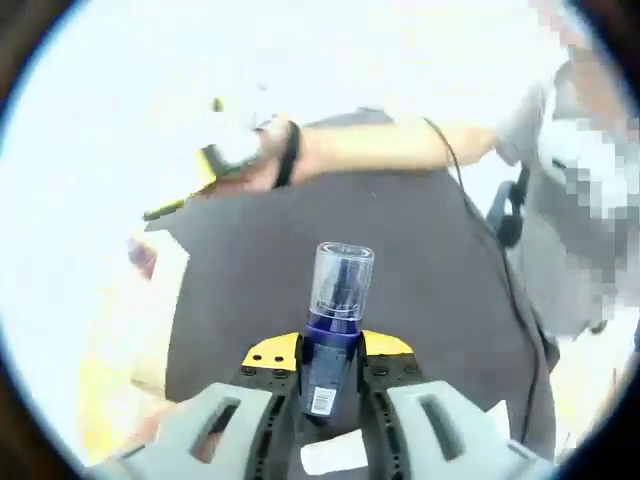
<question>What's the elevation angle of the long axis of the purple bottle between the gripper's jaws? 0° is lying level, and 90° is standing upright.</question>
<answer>37°</answer>
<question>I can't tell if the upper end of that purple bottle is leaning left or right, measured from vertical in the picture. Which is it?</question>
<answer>right</answer>
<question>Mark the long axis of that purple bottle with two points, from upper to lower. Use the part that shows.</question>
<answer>353,245 and 312,419</answer>
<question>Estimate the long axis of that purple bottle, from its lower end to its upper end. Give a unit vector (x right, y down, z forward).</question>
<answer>x=0.18, y=-0.98, z=-0.05</answer>
